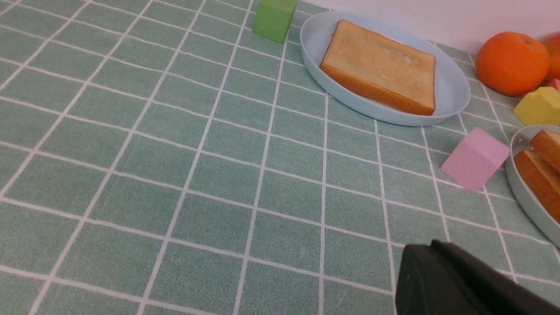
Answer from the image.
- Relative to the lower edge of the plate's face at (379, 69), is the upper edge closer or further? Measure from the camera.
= Further.
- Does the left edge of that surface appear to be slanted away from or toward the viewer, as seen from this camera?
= Toward.
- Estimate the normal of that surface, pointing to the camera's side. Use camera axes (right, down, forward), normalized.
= [0.26, -0.68, -0.69]
